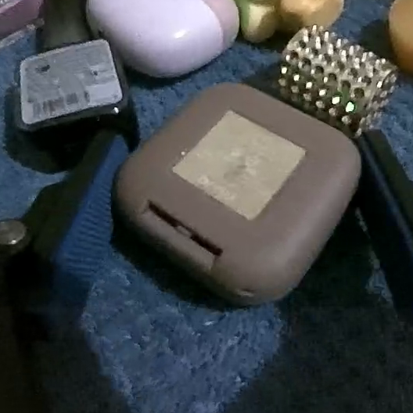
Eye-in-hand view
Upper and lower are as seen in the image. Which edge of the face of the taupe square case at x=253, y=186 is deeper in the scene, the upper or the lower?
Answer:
Upper.
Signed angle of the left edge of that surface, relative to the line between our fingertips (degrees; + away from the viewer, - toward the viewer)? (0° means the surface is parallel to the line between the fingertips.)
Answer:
2
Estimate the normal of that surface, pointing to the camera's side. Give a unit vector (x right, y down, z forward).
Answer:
[-0.08, -0.47, -0.88]
